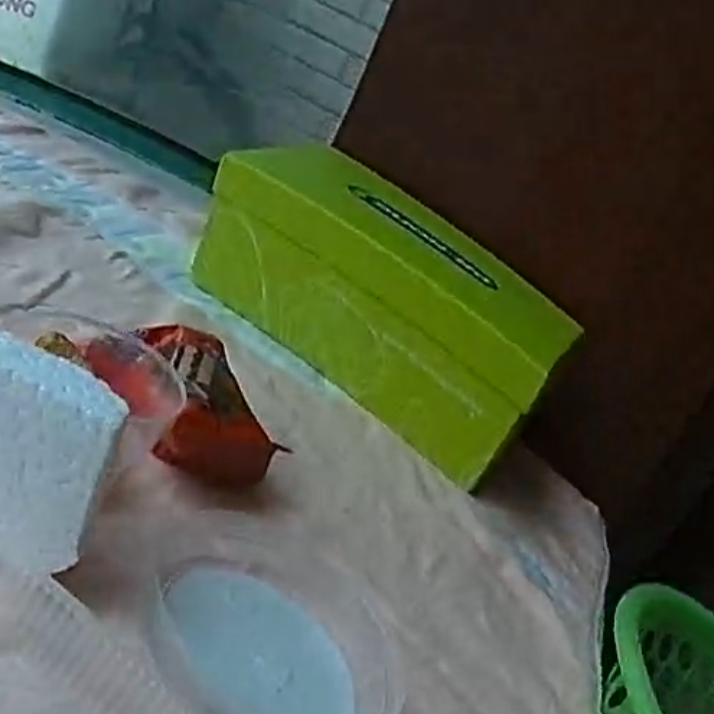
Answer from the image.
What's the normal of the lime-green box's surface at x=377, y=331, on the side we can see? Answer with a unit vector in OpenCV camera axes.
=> [-0.39, 0.22, -0.89]
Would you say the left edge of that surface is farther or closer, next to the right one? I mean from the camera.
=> farther
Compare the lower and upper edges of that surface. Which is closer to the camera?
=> upper
